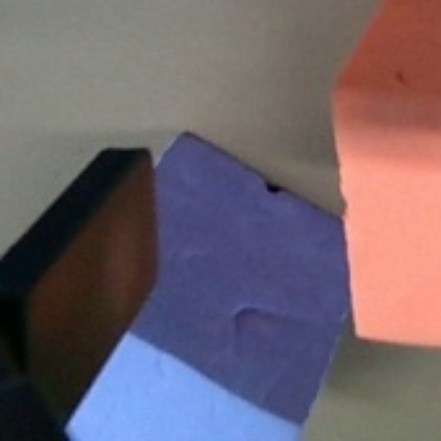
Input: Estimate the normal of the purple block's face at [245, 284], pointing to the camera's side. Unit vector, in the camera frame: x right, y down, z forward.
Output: [0.37, -0.56, -0.74]
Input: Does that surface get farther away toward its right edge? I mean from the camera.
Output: yes
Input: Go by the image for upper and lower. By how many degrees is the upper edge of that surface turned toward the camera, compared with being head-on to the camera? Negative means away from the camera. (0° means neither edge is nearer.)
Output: -35
